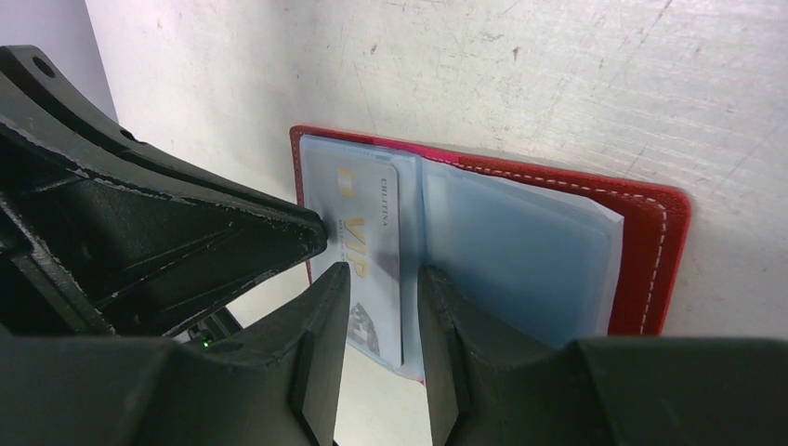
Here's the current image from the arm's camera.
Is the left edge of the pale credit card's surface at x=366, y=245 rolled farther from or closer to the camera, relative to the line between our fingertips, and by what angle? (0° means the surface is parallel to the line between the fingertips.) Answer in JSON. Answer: {"direction": "farther", "degrees": 43}
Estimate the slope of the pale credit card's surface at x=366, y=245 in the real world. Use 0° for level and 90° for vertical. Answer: 4°
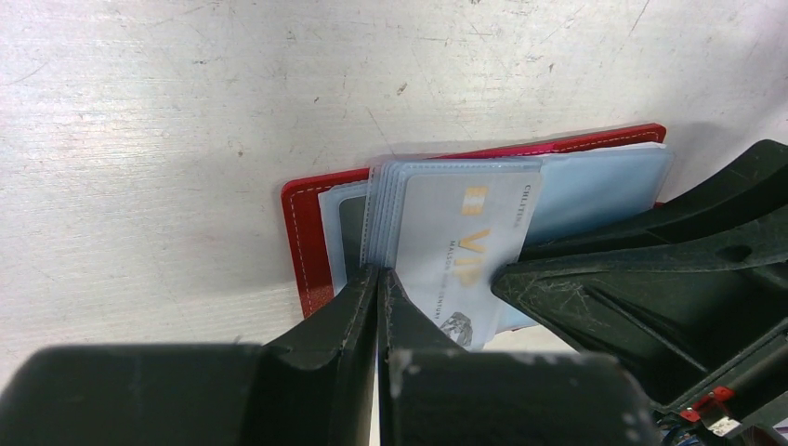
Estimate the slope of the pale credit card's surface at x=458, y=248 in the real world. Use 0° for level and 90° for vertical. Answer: 5°
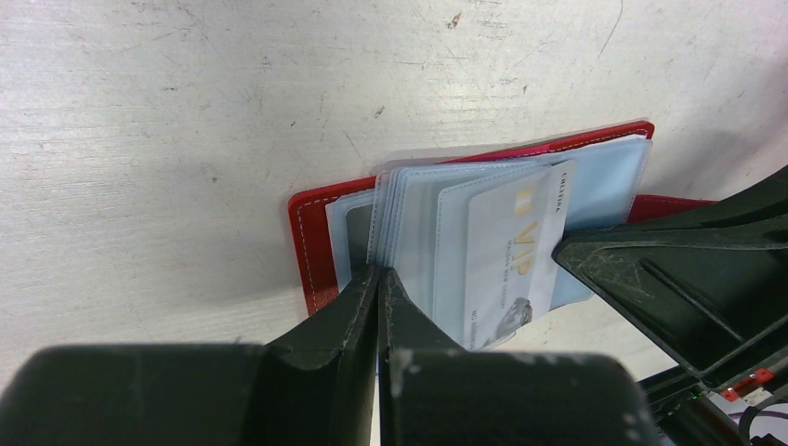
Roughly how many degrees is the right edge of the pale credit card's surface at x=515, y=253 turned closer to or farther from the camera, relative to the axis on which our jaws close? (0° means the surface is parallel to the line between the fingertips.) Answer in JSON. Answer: {"direction": "farther", "degrees": 27}
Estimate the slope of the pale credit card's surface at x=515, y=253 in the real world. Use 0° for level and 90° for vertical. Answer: 6°
